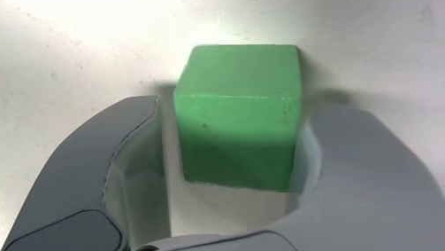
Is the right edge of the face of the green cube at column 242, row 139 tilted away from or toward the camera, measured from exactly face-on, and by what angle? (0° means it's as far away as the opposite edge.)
toward the camera by 9 deg
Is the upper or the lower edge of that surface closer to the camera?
the upper edge
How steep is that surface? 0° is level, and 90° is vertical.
11 deg
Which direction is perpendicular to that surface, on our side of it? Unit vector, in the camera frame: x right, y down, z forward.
x=-0.19, y=0.42, z=-0.89
